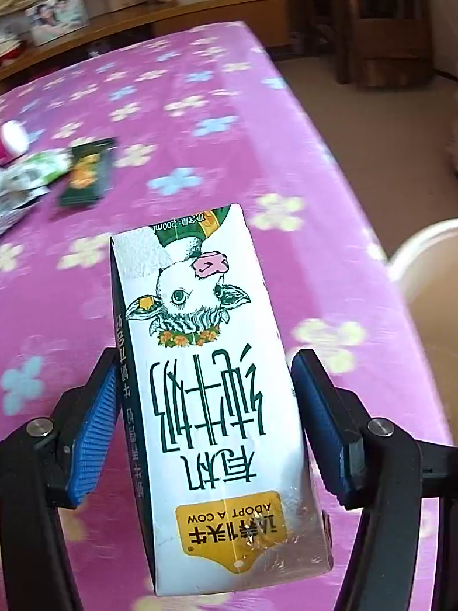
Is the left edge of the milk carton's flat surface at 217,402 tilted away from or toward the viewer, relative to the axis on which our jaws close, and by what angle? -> 9° away
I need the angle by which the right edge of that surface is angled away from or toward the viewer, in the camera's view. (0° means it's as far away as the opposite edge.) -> 6° toward
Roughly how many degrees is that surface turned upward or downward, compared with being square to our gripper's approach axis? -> 44° up
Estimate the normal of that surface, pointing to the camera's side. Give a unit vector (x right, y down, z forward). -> [-0.08, -0.39, -0.92]
